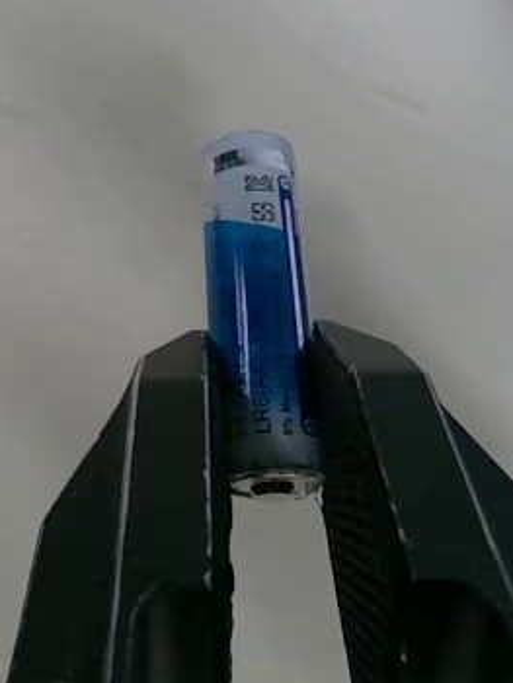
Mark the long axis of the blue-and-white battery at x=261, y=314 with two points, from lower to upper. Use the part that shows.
x=274, y=498 and x=248, y=131
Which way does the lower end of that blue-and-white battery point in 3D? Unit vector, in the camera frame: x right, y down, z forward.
[0.05, 0.85, -0.53]
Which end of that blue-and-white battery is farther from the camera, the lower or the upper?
Upper
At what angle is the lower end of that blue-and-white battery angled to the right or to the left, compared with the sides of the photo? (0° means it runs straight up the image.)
4 deg right
